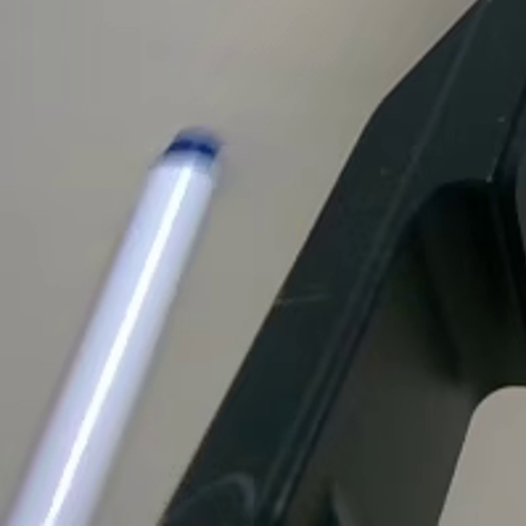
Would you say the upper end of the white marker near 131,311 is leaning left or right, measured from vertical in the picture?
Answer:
Right
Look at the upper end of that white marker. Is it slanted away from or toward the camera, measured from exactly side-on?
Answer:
Away from the camera
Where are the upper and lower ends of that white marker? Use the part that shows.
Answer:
197,132 and 49,524
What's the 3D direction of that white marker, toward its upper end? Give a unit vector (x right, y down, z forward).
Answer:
(0.18, -0.92, 0.35)
